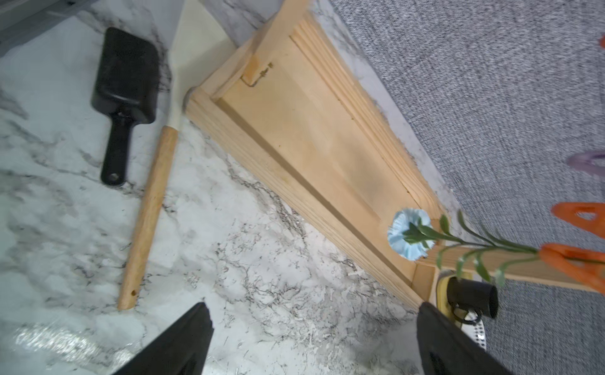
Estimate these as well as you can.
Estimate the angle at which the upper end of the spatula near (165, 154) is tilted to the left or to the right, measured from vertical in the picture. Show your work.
Ends: upper (205, 4); lower (124, 309)
Result: right by 15°
